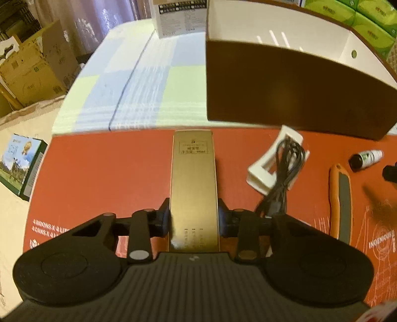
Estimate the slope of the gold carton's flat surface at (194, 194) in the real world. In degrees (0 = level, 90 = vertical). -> 2 degrees
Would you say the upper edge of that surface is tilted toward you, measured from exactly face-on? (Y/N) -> N
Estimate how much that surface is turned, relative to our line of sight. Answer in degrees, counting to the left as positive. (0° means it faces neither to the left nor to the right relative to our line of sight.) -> 1
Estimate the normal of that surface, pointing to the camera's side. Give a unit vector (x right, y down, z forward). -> (0.00, -0.46, -0.89)
